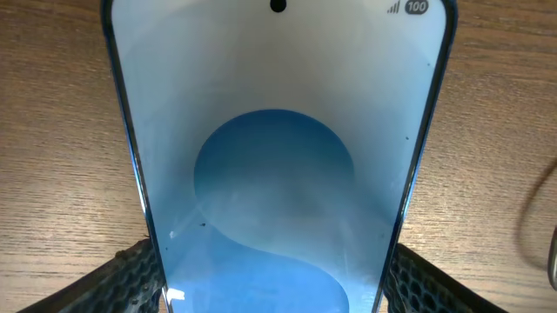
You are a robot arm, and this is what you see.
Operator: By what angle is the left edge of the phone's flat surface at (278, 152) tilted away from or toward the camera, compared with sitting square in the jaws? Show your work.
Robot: Normal (right, down, forward): [-0.03, 0.39, -0.92]
Line between the fingertips: [1.00, 0.01, 0.00]
Result: 2 deg away.
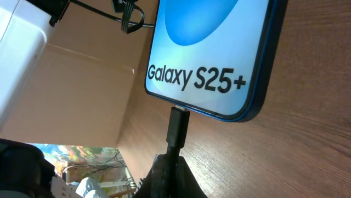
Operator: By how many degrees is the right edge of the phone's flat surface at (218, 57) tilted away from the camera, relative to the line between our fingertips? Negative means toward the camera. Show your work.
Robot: Normal (right, down, forward): [-0.77, -0.13, -0.63]
Line between the fingertips: [1.00, 0.01, 0.00]
Result: -50
